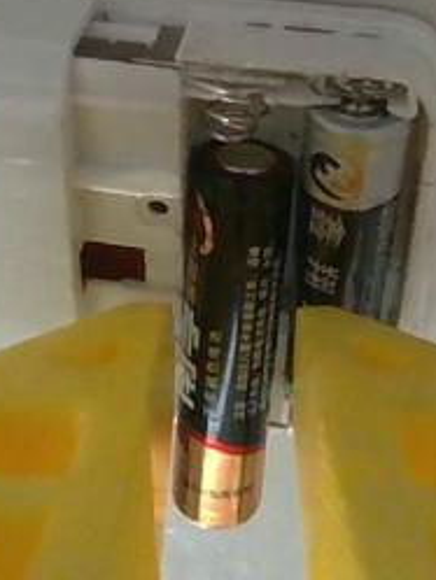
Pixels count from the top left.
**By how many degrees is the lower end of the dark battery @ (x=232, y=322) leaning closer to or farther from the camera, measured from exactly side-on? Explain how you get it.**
Ends: lower (x=211, y=527); upper (x=250, y=140)
Axis, upper to lower (right, down, forward): [-0.07, 0.76, 0.65]
Result: Farther by 44 degrees

